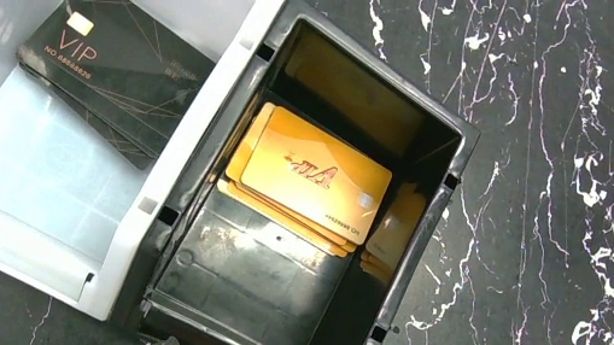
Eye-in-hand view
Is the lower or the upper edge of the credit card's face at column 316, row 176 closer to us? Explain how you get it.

Normal (right, down, forward): (0.27, -0.26, -0.93)
Result: Lower

